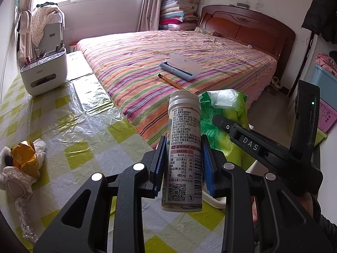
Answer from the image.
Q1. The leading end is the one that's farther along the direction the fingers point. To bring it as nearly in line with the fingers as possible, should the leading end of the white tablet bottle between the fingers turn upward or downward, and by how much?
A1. turn it 40° down

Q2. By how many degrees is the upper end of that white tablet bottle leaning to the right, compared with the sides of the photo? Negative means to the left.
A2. 2

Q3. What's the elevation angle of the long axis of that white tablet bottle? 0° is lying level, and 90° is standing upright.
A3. 18°

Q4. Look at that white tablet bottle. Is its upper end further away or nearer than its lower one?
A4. further away

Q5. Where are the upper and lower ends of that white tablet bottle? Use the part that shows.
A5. (x=186, y=90) and (x=181, y=212)

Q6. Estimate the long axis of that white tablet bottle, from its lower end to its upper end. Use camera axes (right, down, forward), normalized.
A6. [0.10, -0.89, 0.44]

